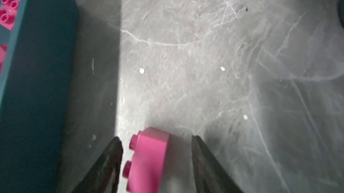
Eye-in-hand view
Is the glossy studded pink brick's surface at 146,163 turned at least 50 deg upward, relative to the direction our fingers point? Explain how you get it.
Normal (right, down, forward): x=0.11, y=-0.02, z=-0.99
Fingers: x=-0.11, y=-0.63, z=0.77
Result: Nope
